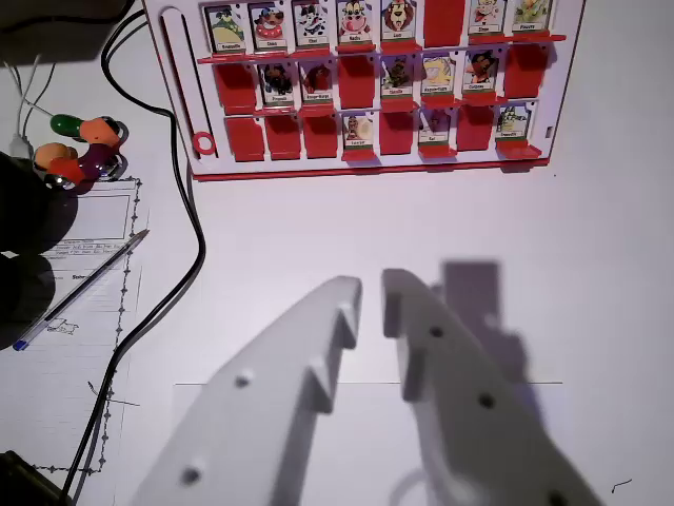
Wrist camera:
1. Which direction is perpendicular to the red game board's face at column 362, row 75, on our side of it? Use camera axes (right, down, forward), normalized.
x=-0.03, y=0.53, z=-0.85
